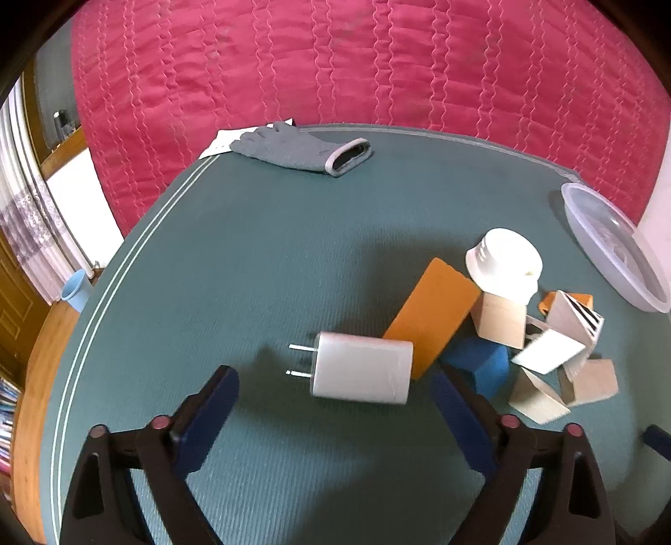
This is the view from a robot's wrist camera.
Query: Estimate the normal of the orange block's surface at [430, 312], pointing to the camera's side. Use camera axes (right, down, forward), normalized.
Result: x=-0.54, y=-0.15, z=-0.83
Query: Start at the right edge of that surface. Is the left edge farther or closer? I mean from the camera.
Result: Farther.
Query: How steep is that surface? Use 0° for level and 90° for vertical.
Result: 43°.
